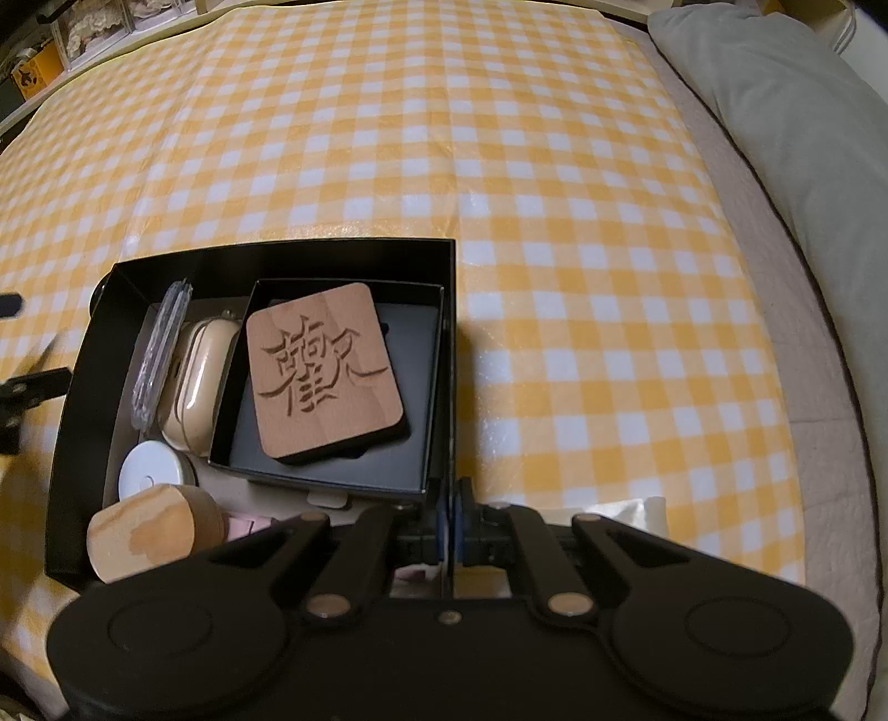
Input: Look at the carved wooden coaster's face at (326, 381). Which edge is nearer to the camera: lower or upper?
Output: the lower edge
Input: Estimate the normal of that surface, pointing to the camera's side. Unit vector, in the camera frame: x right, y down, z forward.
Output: (0.03, -0.42, -0.91)
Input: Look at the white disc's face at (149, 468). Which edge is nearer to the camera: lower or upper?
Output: the lower edge
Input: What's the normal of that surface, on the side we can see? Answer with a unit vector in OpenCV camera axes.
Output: (0.05, -0.42, -0.91)
